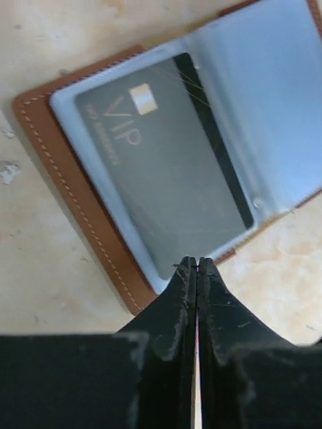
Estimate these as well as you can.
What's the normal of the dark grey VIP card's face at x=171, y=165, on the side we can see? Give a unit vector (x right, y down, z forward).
(0.35, 0.10, -0.93)
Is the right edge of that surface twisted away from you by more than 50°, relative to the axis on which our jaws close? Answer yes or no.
no
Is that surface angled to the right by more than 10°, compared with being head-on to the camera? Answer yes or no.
yes
